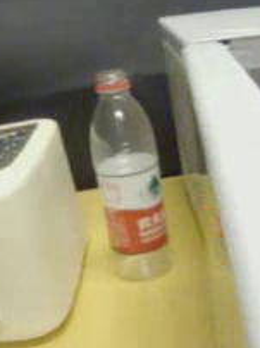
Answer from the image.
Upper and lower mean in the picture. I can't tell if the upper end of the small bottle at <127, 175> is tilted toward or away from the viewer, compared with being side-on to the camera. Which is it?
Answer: Toward.
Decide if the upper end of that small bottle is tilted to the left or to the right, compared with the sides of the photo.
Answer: Left.
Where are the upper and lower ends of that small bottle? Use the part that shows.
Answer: <107, 70> and <147, 279>
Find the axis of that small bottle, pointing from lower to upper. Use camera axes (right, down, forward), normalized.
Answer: x=-0.16, y=-0.98, z=-0.15
